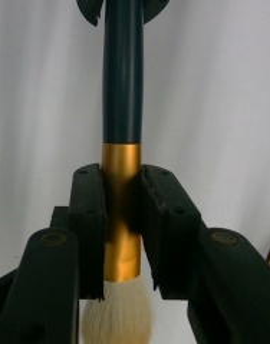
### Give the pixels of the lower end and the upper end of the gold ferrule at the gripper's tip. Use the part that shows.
124,281 and 121,143

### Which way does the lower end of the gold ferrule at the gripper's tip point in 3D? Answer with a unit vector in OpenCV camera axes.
[0.02, 0.99, 0.11]

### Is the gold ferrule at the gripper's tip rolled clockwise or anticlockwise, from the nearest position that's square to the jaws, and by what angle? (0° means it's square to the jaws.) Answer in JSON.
{"direction": "anticlockwise", "degrees": 3}

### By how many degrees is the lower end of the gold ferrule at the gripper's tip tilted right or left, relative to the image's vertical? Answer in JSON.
{"direction": "right", "degrees": 2}

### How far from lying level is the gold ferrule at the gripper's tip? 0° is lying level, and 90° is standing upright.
6 deg.

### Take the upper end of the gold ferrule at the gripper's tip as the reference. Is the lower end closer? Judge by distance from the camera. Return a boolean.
False

